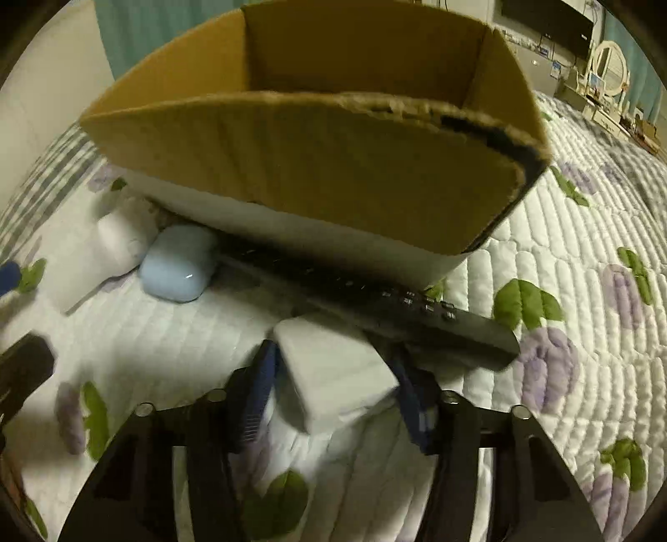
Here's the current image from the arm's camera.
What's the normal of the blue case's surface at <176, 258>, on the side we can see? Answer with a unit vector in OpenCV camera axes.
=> [0.04, -0.45, -0.89]
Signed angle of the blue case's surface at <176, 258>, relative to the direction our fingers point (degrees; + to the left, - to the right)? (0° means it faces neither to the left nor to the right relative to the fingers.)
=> -3
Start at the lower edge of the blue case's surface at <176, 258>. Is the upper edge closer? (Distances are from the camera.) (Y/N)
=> N
